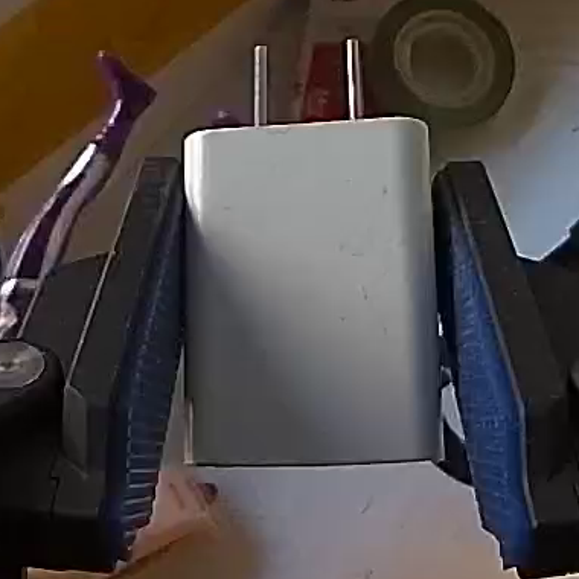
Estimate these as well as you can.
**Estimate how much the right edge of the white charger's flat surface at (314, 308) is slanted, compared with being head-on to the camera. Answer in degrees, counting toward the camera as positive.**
7

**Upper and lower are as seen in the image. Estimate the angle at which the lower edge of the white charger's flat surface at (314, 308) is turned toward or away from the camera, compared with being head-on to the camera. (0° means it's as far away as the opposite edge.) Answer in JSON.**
{"direction": "none", "degrees": 0}

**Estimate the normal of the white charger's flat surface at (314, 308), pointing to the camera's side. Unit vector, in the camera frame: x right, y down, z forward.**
x=-0.16, y=-0.02, z=-0.99

